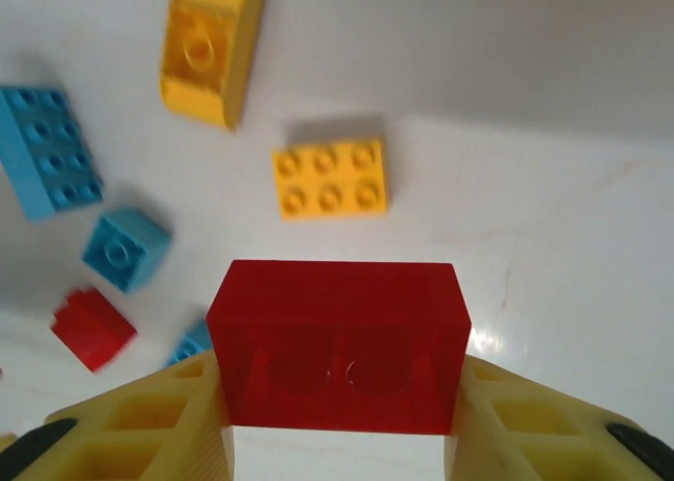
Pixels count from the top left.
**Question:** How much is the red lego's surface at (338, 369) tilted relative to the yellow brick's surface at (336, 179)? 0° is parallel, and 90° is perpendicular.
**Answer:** 14°

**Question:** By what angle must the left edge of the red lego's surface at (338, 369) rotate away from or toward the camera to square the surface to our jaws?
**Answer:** Turn it toward the camera by 3°

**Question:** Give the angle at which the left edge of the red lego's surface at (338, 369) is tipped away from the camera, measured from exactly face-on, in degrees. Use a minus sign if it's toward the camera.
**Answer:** 4

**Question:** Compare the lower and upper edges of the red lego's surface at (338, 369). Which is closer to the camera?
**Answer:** Upper

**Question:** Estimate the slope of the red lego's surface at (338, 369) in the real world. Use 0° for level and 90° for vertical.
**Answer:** 14°

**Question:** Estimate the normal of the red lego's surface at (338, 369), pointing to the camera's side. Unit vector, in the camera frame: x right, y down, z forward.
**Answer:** [-0.06, 0.44, -0.89]

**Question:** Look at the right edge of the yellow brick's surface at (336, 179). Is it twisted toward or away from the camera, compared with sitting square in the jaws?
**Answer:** Toward

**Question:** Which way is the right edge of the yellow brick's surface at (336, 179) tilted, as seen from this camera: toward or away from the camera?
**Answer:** Toward

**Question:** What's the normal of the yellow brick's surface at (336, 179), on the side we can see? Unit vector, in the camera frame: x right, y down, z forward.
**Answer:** [-0.23, 0.26, -0.94]

